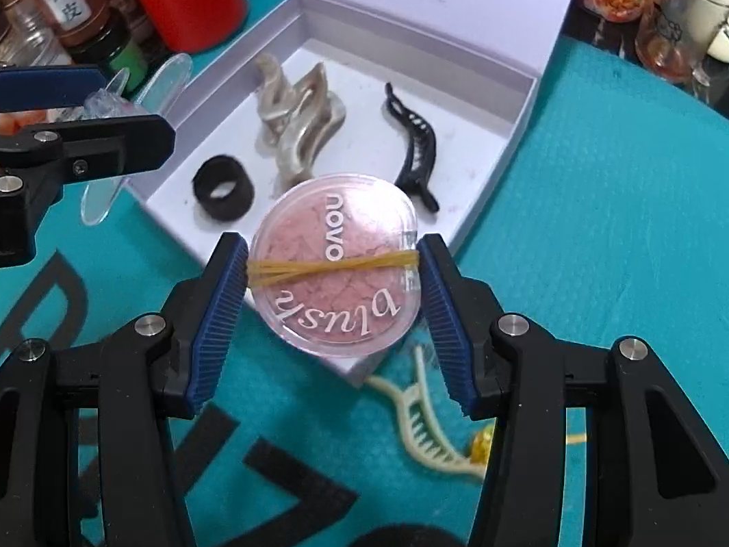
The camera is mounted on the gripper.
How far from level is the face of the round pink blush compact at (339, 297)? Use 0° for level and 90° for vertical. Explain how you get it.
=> Normal (right, down, forward): x=-0.09, y=-0.17, z=-0.98
Up: x=-0.09, y=-0.29, z=-0.95
Result: 7 degrees
